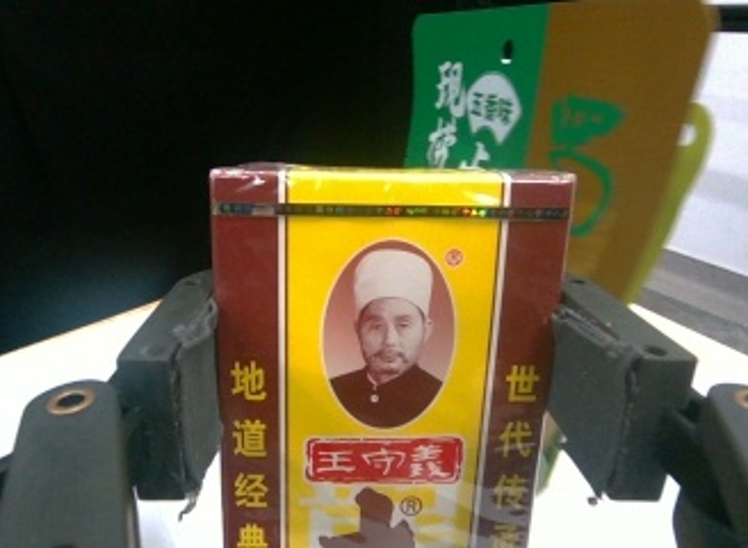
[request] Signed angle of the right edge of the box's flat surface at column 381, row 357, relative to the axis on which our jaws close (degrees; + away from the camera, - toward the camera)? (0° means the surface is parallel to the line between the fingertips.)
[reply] -1
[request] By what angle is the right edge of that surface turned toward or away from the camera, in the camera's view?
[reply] 5° away from the camera
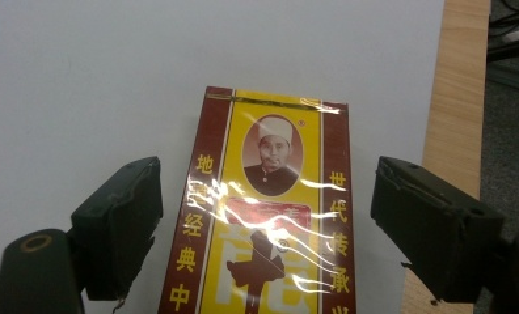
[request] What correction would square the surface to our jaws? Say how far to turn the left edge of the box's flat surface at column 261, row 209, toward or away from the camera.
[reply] Turn it 1° away from the camera
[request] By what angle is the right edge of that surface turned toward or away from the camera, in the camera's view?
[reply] 6° away from the camera
